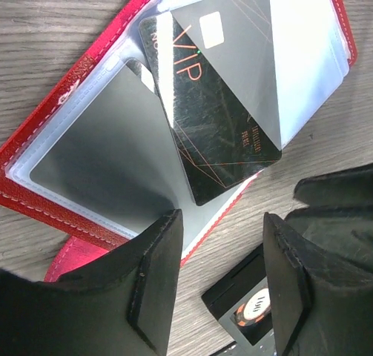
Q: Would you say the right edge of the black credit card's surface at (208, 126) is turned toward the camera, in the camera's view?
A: no
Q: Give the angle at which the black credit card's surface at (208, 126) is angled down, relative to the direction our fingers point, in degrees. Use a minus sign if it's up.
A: -19
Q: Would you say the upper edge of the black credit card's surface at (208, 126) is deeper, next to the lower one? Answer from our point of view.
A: no
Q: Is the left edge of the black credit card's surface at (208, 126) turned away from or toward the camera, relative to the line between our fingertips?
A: toward
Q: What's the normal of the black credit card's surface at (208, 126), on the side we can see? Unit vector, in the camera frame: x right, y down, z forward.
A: x=0.45, y=0.43, z=-0.78
